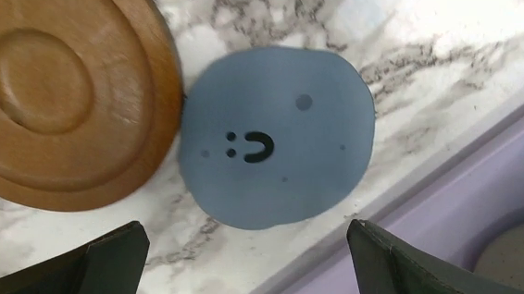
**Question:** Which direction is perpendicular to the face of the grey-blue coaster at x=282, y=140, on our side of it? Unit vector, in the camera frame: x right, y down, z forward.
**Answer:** x=0.02, y=0.35, z=-0.94

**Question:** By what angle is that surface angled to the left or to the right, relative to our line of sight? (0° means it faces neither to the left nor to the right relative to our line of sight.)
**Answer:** 4° to the right

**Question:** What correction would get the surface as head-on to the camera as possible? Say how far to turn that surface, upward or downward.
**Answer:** Turn it 19° upward

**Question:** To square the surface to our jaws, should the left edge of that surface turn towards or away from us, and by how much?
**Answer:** Turn it 1° away from us

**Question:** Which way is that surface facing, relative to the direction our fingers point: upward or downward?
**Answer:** Upward

